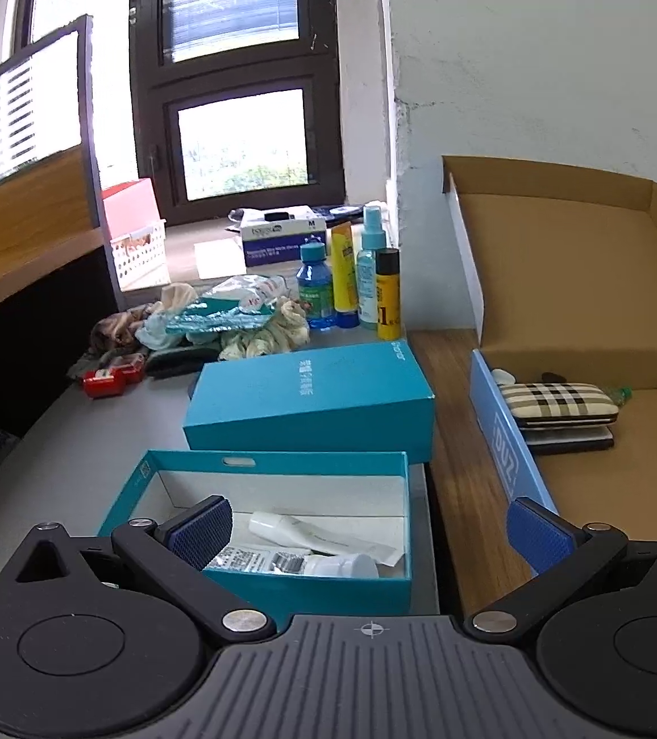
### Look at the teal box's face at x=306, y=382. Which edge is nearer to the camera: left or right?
The right edge

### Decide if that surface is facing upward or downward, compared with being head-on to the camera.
Upward

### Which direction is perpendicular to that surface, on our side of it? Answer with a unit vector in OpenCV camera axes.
[-0.09, -0.87, -0.49]

